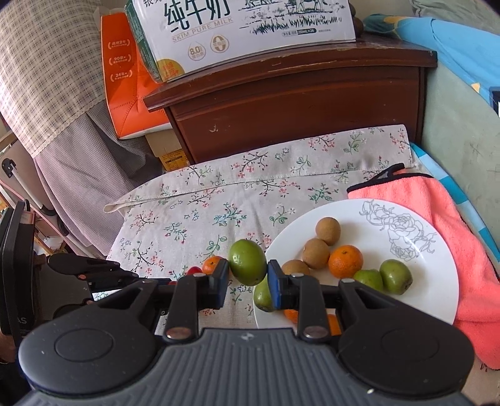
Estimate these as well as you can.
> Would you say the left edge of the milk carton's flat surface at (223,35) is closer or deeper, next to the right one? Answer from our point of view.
deeper
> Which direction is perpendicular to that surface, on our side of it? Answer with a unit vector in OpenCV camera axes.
x=-0.07, y=0.64, z=-0.77
